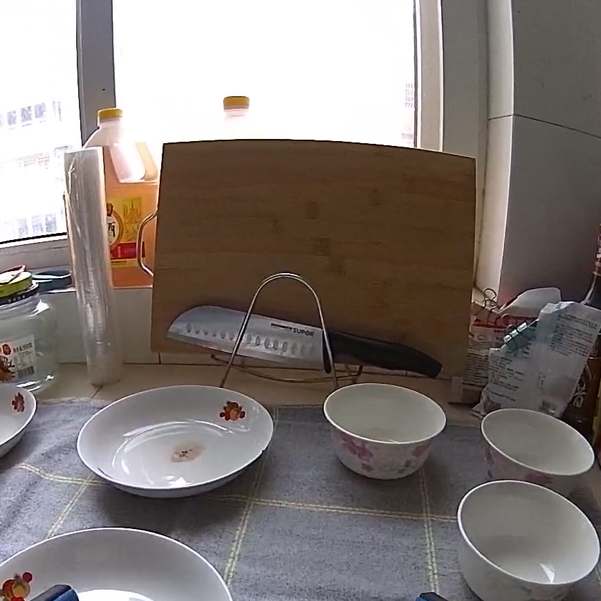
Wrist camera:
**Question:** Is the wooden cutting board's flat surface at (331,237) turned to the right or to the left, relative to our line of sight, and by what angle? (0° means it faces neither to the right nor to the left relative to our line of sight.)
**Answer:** left by 1°

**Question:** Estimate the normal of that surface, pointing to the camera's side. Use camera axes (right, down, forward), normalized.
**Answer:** (-0.08, -0.06, -1.00)

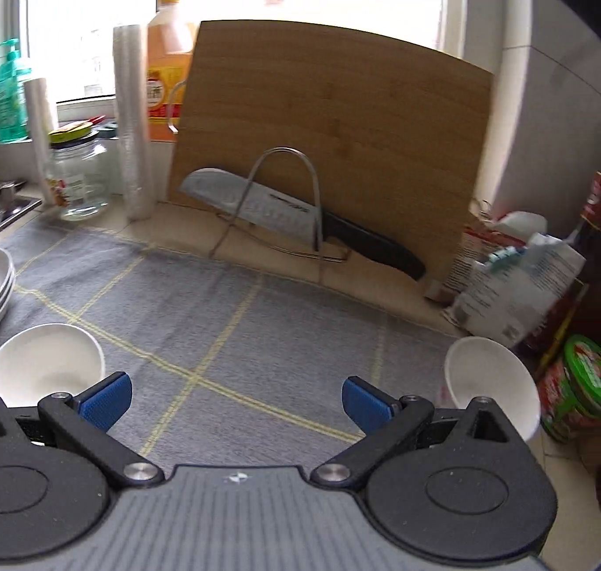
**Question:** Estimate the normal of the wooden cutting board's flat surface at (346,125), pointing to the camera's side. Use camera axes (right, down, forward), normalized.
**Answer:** (-0.21, 0.29, -0.94)

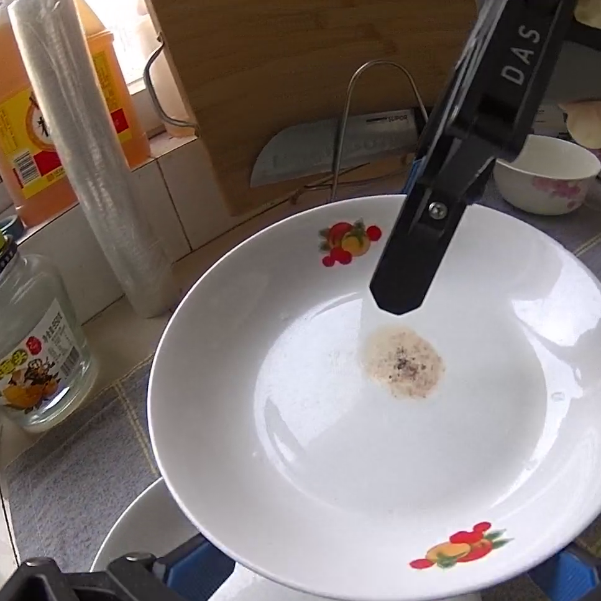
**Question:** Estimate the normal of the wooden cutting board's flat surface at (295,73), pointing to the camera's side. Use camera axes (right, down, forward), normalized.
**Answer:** (0.44, 0.14, -0.89)

